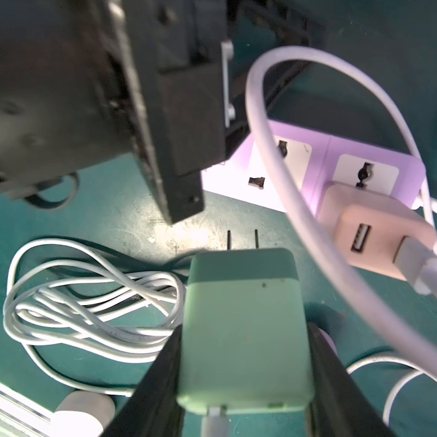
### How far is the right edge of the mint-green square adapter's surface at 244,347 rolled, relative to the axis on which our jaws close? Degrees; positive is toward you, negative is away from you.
2

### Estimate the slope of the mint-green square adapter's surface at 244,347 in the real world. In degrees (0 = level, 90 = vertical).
45°

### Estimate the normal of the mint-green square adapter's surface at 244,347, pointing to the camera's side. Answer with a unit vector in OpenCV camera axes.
[-0.11, -0.43, -0.90]

